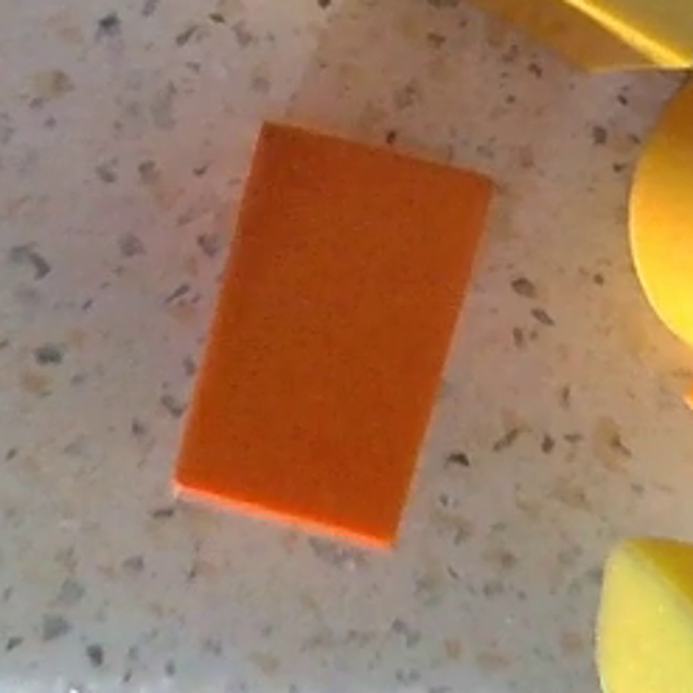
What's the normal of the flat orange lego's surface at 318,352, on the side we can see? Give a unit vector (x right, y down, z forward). (0.03, 0.22, -0.97)
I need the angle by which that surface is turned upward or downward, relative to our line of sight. 13° down
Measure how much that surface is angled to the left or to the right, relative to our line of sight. 0°
